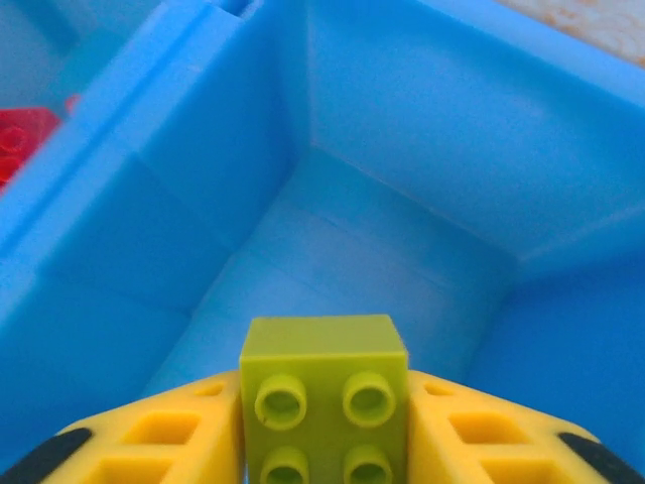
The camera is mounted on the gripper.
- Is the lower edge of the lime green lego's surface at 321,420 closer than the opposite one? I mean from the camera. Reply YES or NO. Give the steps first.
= Normal (right, down, forward): (0.03, 0.20, -0.98)
Result: NO
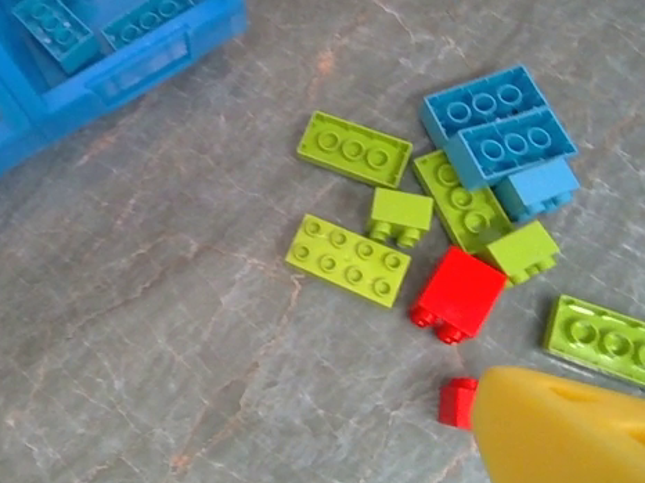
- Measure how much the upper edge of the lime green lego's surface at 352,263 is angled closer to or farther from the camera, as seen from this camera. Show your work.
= Normal (right, down, forward): (0.06, -0.23, -0.97)
Result: farther by 11°
